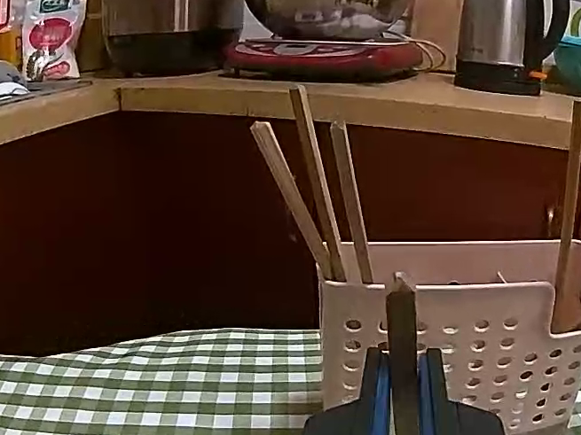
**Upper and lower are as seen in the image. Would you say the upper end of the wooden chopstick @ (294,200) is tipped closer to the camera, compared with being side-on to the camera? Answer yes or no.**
Yes.

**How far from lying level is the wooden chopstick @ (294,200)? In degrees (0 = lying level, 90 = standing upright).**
64 degrees.

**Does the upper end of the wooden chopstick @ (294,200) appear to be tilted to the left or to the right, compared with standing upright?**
To the left.

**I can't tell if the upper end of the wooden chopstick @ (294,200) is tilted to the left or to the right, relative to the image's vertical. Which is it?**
To the left.

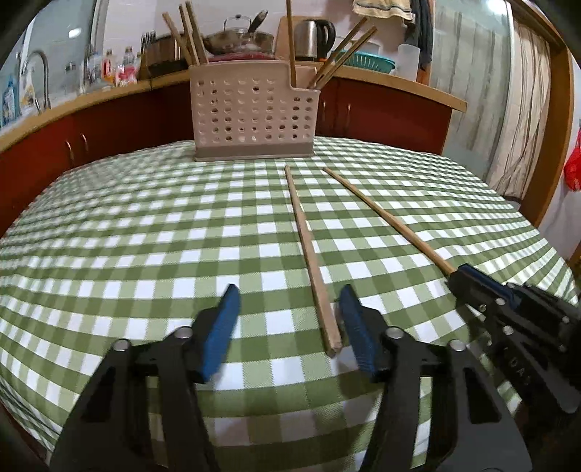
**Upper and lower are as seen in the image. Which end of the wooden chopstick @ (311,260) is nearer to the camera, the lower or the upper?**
The lower end.

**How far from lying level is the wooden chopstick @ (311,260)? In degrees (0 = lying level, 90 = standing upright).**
1 degree.

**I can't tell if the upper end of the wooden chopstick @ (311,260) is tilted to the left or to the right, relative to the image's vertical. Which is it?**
To the left.

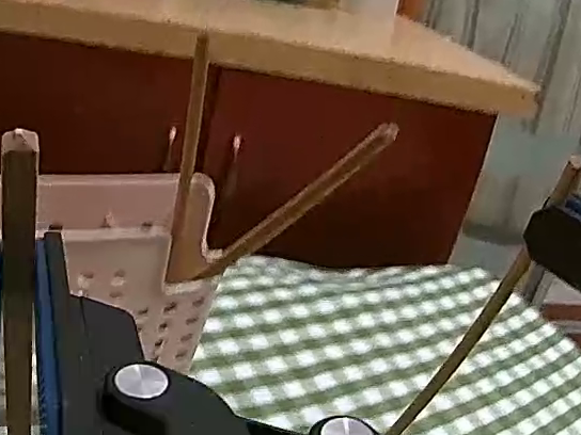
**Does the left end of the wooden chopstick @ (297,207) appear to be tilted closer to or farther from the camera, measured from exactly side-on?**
Farther from the camera.

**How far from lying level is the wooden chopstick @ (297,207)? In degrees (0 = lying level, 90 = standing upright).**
56 degrees.

